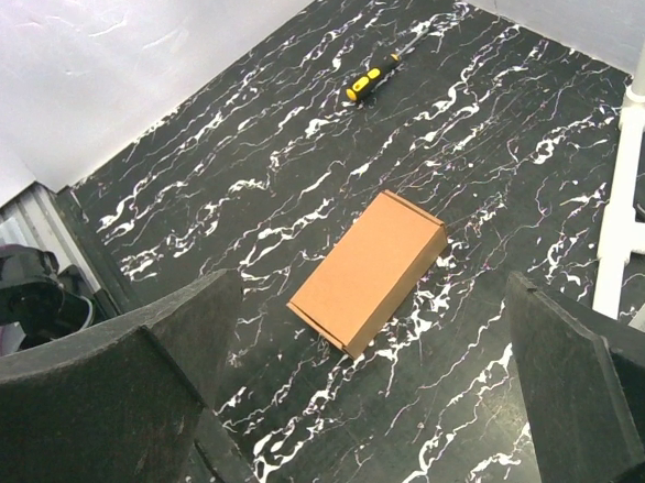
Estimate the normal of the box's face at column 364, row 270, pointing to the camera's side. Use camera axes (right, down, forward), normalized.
x=-0.34, y=-0.46, z=-0.82
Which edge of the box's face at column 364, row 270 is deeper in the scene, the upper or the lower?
Upper
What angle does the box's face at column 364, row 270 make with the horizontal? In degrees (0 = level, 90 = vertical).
0°
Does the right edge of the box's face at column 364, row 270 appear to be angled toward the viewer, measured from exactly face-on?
Yes
